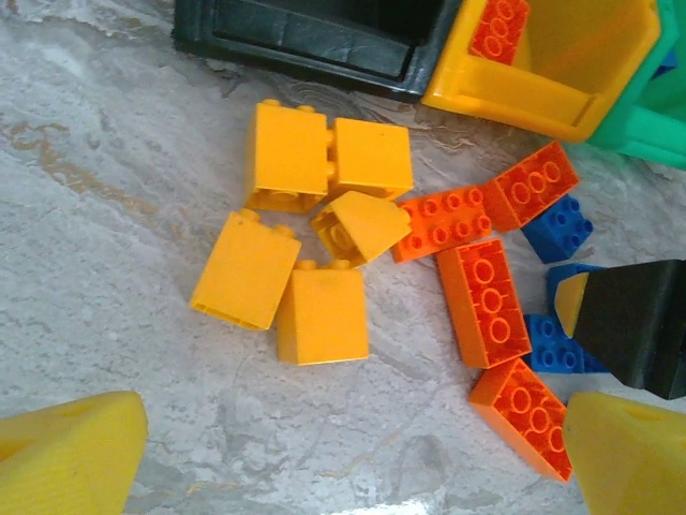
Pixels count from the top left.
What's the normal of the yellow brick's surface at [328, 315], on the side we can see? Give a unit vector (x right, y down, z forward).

[0.37, -0.17, -0.91]

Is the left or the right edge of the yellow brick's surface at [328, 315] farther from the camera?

Right.

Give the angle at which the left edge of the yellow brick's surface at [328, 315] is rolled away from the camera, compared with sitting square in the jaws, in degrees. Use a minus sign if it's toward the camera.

-24

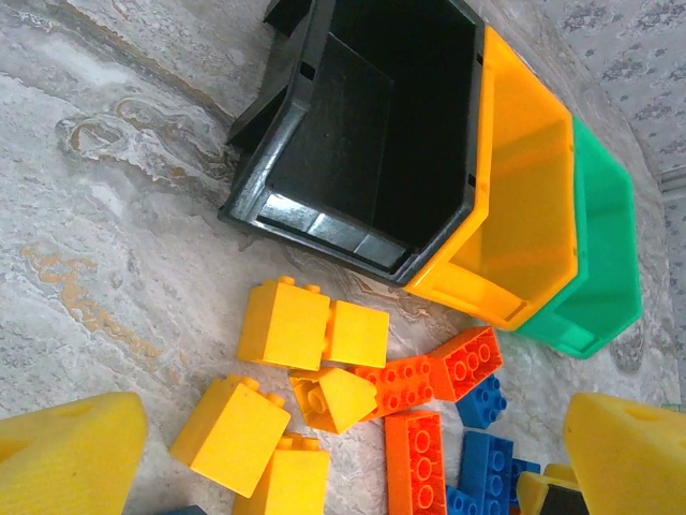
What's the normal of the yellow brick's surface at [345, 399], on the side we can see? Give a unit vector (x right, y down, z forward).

[0.60, -0.17, -0.78]

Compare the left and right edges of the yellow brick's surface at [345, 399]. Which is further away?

Right.

